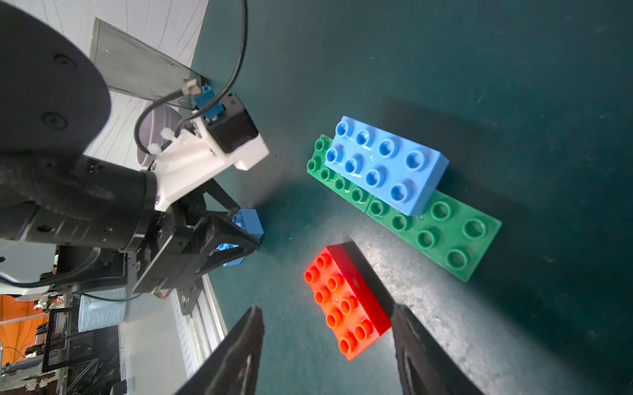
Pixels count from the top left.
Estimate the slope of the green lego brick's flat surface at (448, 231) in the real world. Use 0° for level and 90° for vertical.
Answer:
4 deg
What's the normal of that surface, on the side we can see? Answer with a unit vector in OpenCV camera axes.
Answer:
[-0.58, -0.10, -0.81]
